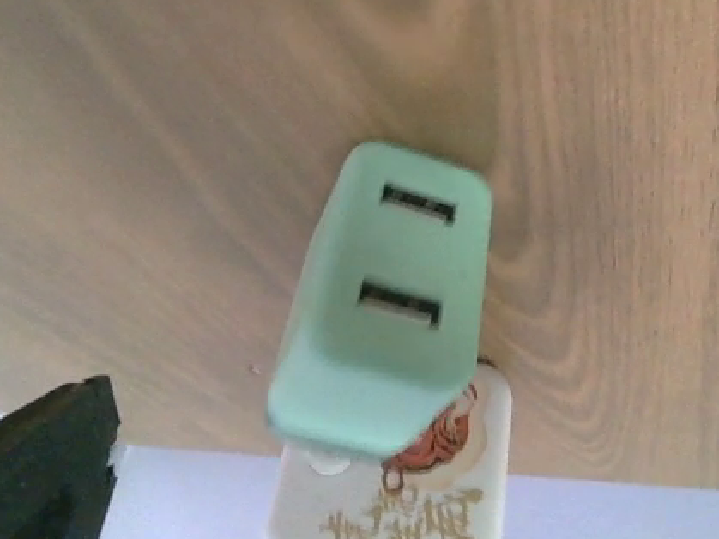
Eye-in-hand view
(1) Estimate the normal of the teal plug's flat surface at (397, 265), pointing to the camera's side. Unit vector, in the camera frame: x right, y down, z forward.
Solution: x=0.20, y=-0.45, z=-0.87
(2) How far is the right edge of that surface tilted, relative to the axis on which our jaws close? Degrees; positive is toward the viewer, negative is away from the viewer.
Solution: -16
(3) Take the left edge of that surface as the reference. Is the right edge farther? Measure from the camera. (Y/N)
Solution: Y
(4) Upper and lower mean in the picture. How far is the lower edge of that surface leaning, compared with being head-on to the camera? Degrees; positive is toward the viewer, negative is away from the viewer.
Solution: 28
